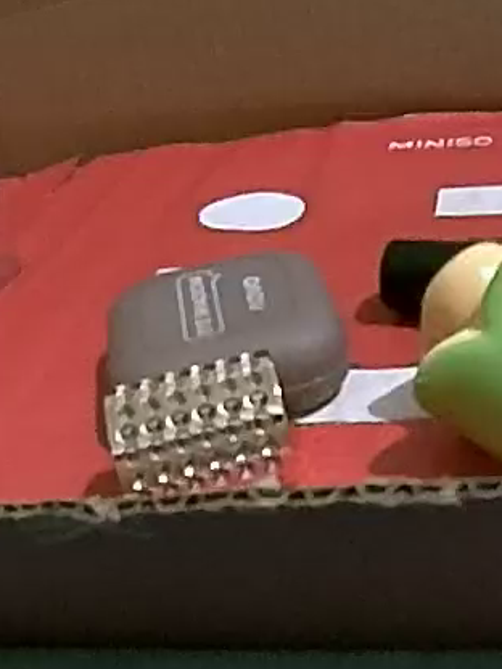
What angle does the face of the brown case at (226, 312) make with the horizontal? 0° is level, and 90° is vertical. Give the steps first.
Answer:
Normal (right, down, forward): [-0.16, -0.85, -0.50]
Up: [-0.19, -0.86, -0.46]
Result: 3°.
